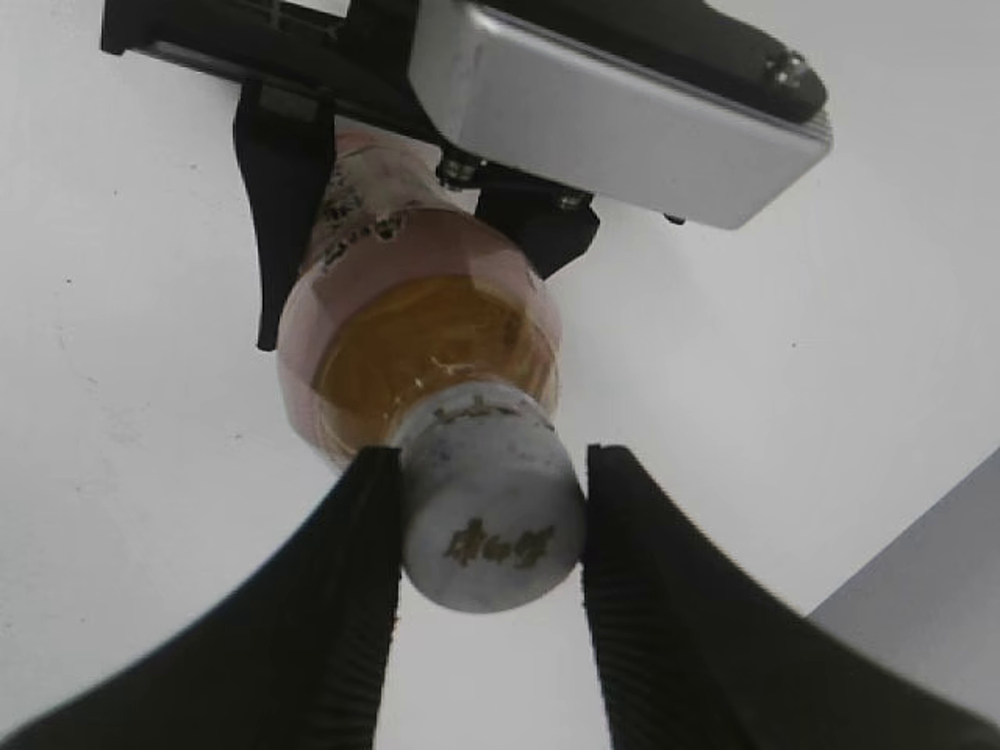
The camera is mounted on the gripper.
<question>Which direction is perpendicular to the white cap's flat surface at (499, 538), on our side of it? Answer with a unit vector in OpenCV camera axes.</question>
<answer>(0.13, 0.36, -0.93)</answer>
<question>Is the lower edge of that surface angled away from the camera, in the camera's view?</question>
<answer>yes</answer>
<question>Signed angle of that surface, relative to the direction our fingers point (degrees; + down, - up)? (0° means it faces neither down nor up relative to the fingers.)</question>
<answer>-6</answer>
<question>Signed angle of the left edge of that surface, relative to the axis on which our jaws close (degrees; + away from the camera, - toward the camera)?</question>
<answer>-6</answer>
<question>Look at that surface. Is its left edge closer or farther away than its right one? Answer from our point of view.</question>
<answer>closer</answer>
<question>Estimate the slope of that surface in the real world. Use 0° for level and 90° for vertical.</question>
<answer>11°</answer>
